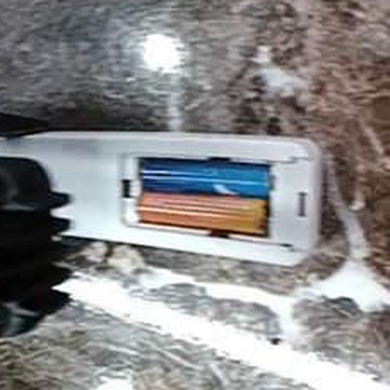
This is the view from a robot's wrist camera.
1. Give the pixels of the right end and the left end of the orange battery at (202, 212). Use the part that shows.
(267, 219) and (137, 205)
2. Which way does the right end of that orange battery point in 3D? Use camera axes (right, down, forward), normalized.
[0.94, 0.08, -0.32]
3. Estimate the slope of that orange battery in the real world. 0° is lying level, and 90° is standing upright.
5 degrees
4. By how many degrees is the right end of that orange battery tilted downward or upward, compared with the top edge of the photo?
6 degrees down
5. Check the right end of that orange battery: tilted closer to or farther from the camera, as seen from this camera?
closer
